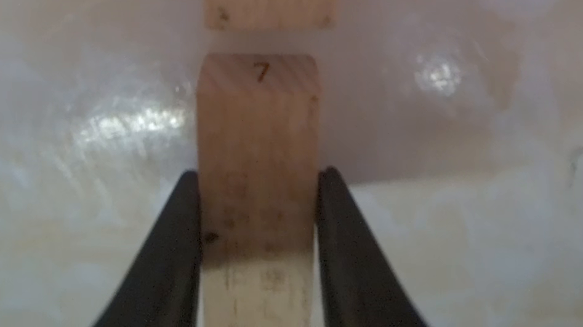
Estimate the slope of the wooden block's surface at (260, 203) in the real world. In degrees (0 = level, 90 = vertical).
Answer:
3°.
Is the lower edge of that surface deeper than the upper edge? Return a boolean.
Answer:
True
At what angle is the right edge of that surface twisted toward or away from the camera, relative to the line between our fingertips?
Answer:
Away from the camera by 1°.
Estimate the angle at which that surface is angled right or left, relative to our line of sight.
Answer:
Right by 2°.
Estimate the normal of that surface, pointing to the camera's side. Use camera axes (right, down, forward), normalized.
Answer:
x=0.09, y=0.62, z=-0.78
